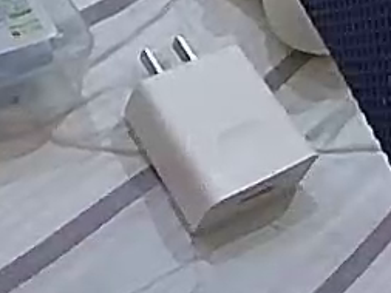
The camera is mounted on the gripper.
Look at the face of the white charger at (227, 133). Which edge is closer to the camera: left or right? The left edge.
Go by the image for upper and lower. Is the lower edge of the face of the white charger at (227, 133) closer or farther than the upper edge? Closer.
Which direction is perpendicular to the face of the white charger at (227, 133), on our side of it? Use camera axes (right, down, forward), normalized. x=0.23, y=-0.49, z=-0.84
